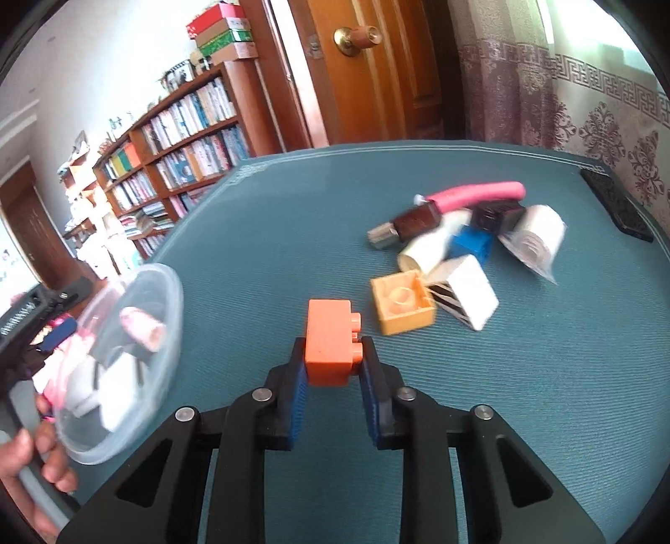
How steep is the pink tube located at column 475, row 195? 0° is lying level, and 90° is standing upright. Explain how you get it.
Ends: right column 525, row 187; left column 424, row 204
Axis, left to right (right, down, forward): [0.96, -0.22, -0.19]
Up: [-0.22, -0.69, -0.69]
Result: 4 degrees.

